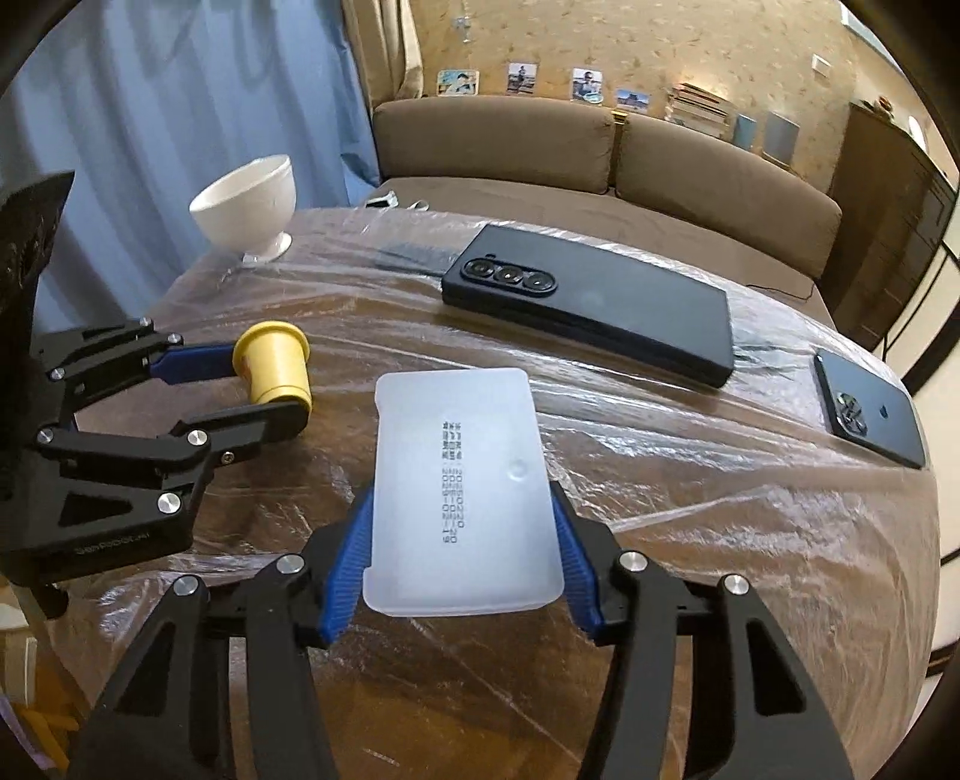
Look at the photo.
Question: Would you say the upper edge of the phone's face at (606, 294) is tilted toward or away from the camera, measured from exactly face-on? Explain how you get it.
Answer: Normal (right, down, forward): x=0.01, y=-0.61, z=-0.79
Result: Away.

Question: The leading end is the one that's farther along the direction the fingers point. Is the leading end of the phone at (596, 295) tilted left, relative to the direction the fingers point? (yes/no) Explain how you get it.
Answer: Ends: left (446, 258); right (739, 348)
Axis, right to left (right, down, forward): x=-0.93, y=-0.30, z=0.22
Fingers: x=-0.05, y=-0.22, z=0.97
Result: Yes.

